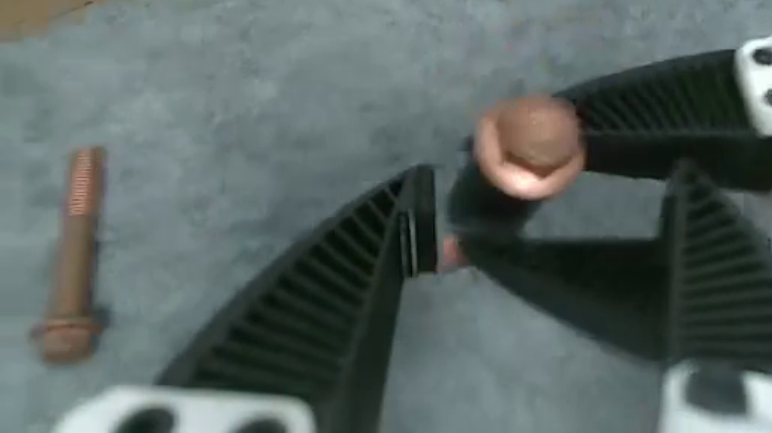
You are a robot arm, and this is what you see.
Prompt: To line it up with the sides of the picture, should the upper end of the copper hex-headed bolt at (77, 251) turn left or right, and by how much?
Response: turn it 6° left

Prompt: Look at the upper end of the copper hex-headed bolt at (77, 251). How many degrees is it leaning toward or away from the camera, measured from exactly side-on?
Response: 28° away from the camera

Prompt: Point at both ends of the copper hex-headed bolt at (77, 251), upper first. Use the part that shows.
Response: (89, 147) and (66, 362)

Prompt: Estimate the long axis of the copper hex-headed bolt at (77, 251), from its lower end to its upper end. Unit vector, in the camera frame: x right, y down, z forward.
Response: (-0.18, -0.87, 0.46)

